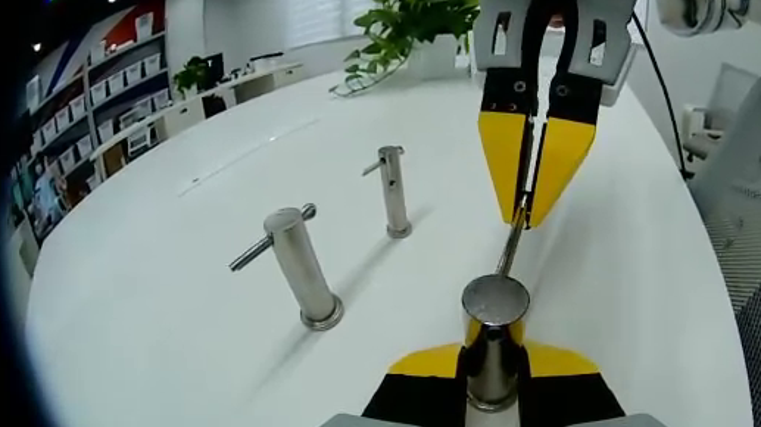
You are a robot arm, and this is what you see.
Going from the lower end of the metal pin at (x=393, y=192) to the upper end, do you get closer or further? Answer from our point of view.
Closer.
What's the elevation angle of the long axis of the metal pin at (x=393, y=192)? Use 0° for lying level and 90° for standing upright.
89 degrees.
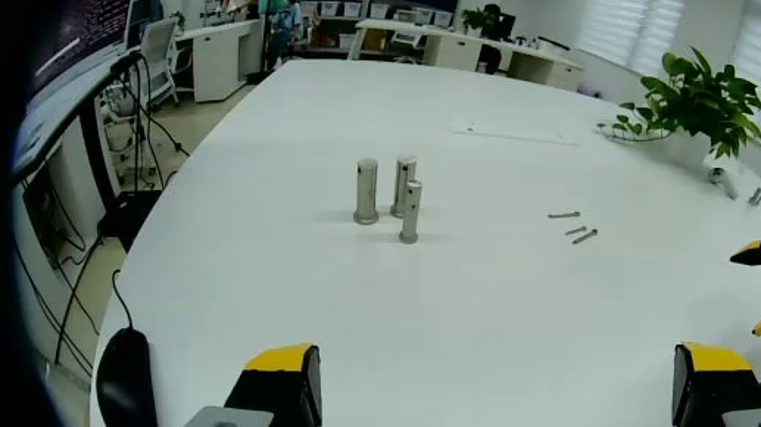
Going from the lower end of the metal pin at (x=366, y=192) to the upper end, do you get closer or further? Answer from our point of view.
Closer.
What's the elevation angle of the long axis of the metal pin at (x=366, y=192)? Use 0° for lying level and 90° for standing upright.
81 degrees.
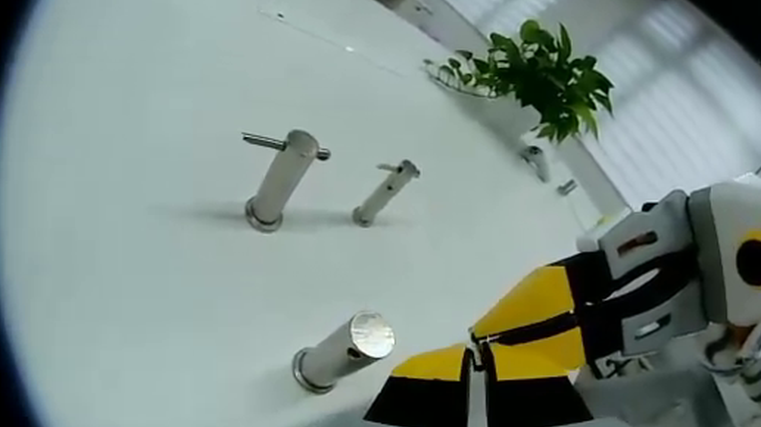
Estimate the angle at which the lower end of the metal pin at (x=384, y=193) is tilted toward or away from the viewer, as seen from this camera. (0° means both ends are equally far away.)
Away by 34 degrees.
